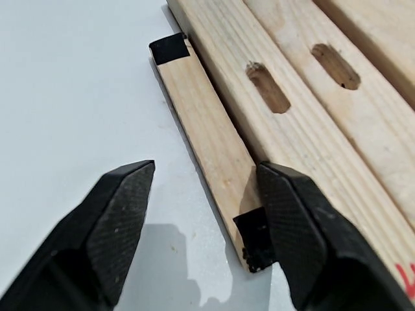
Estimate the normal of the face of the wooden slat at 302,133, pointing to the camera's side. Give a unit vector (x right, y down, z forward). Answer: [-0.03, -0.33, -0.94]
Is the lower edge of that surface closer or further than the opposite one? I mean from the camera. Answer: closer
